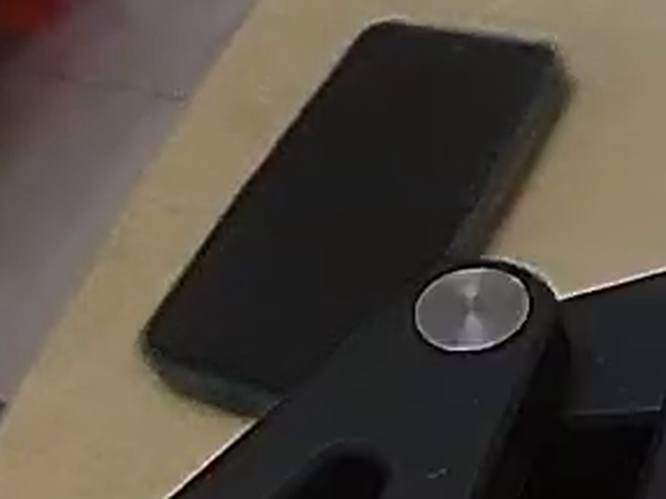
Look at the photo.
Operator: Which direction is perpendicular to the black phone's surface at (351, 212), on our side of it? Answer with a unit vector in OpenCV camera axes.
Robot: (-0.28, -0.71, -0.65)
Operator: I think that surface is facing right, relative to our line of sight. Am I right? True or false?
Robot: False
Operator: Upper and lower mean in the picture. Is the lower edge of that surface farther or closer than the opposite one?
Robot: Closer
